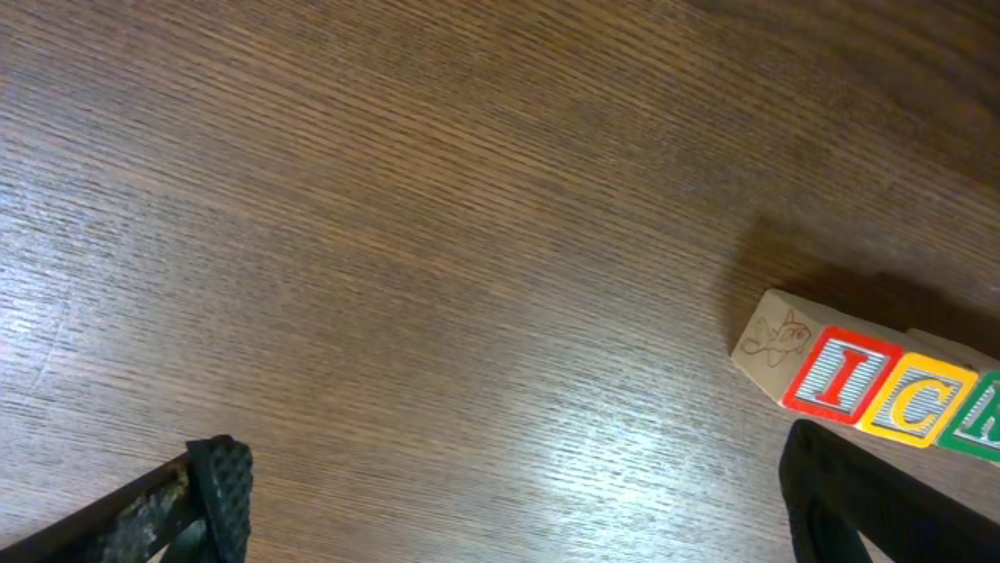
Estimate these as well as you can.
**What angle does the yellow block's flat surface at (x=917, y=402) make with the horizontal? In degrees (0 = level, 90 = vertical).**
1 degree

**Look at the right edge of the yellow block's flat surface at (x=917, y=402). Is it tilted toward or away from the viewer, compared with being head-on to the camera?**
away from the viewer

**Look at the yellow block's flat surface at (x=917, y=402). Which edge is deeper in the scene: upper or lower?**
the lower edge

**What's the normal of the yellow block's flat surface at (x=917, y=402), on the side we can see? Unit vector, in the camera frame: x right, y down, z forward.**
(0.07, 0.33, -0.94)

